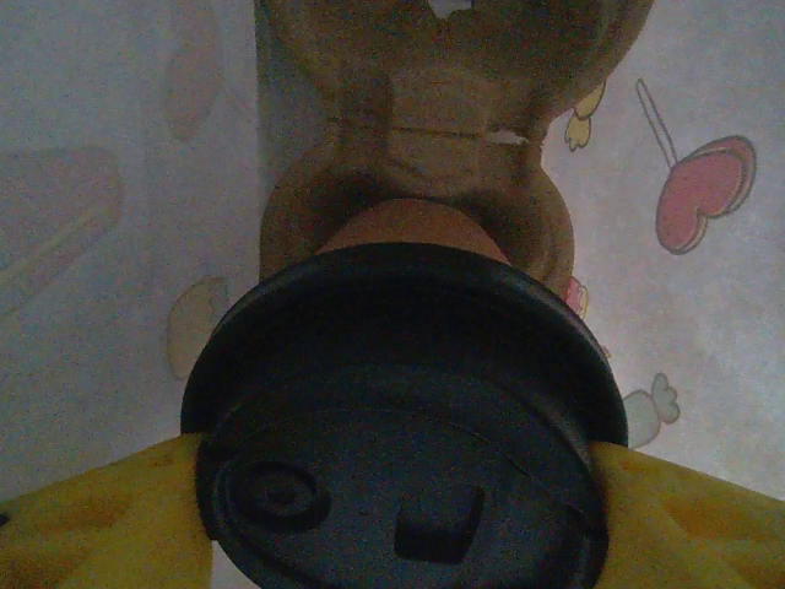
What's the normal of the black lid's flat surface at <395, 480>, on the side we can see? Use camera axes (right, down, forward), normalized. [-0.08, 0.45, -0.89]
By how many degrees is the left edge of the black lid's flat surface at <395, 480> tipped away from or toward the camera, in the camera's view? 6° away from the camera
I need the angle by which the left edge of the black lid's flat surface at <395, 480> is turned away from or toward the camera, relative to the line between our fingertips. 3° away from the camera
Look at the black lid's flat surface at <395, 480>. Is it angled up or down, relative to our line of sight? Down
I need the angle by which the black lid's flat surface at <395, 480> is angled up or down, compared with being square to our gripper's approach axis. 0°
